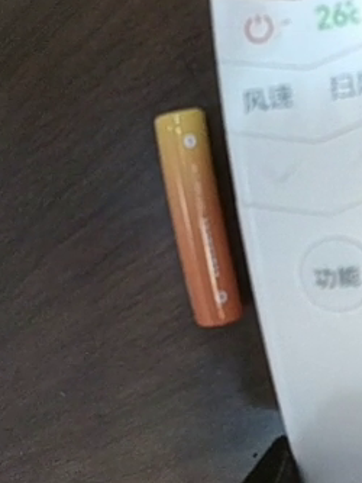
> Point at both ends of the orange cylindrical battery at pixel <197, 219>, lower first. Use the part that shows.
<221, 326> and <179, 110>
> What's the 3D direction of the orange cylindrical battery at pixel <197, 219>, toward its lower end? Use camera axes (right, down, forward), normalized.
x=0.20, y=0.97, z=0.15
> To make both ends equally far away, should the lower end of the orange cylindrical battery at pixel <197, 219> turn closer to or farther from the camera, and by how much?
Turn it closer to the camera by 7 degrees.
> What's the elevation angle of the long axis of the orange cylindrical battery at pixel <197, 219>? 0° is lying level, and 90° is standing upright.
0 degrees.
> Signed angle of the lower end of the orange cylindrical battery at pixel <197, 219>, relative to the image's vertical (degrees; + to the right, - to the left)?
11
